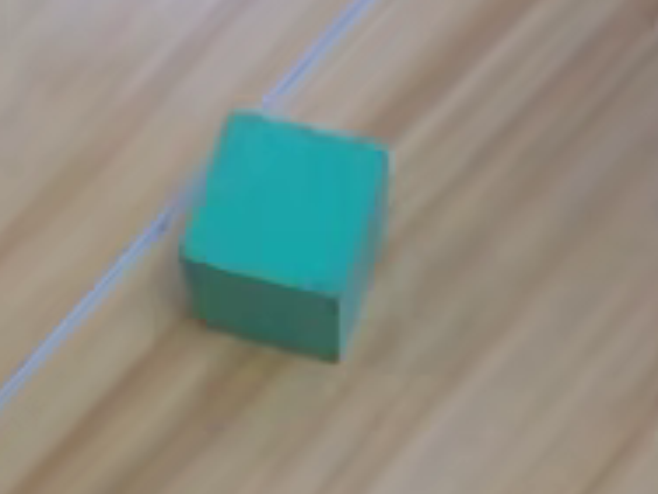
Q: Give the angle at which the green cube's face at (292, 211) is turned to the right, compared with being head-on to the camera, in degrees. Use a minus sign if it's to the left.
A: -4
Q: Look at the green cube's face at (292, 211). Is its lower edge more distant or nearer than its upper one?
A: nearer
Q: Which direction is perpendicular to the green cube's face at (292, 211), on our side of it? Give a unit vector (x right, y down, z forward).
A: [-0.03, -0.44, -0.90]
